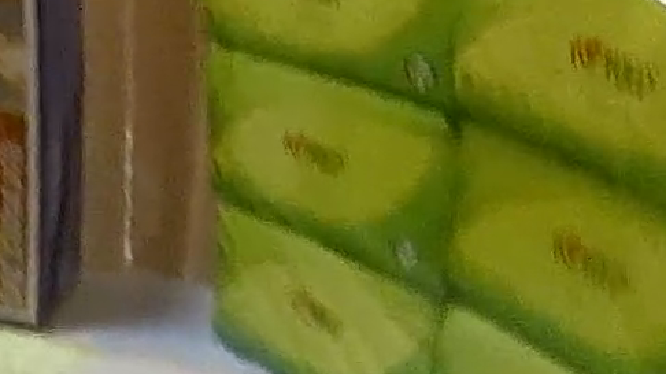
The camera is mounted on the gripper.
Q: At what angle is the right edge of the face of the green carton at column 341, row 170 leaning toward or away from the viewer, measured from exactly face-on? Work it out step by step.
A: Normal (right, down, forward): x=-0.60, y=0.17, z=-0.78
Result: 37 degrees toward the viewer
